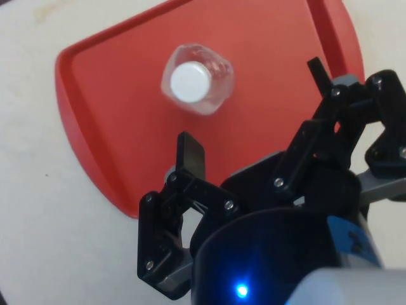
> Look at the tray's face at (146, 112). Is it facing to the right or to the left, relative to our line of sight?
Left.
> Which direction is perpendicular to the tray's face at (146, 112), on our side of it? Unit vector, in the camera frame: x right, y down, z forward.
(-0.09, 0.21, -0.97)
